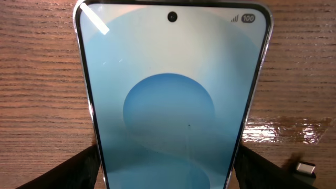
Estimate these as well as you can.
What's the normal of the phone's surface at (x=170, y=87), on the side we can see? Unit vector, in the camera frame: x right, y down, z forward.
[0.01, 0.40, -0.92]

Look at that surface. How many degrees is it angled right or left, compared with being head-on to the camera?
2° right

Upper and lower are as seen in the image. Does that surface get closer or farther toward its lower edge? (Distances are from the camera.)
farther

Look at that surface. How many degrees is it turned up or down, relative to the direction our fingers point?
2° up

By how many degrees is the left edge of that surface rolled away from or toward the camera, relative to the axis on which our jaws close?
1° toward

